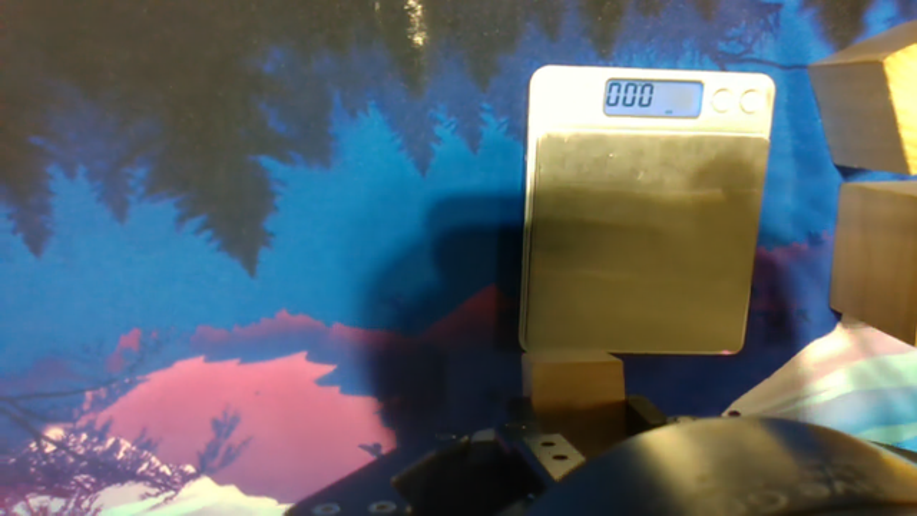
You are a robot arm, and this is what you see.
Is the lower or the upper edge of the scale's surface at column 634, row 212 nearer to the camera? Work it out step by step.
Normal (right, down, forward): x=0.05, y=0.22, z=-0.97
Result: Upper.

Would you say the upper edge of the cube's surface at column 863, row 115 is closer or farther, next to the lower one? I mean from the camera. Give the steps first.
Normal (right, down, forward): x=-0.93, y=0.38, z=0.03
Result: Closer.

